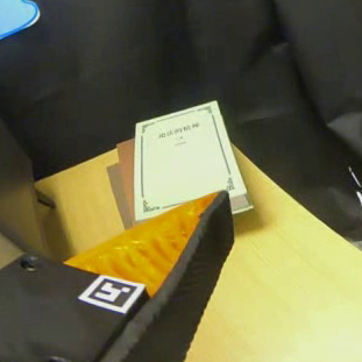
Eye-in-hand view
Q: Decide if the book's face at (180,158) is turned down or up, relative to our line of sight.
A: Up
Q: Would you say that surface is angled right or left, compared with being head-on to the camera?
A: Left
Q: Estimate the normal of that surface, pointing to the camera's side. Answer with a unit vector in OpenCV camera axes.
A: x=-0.43, y=-0.59, z=-0.68
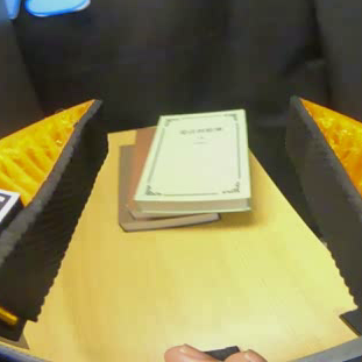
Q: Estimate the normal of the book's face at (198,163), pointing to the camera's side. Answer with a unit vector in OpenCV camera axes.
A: x=-0.26, y=-0.63, z=-0.73
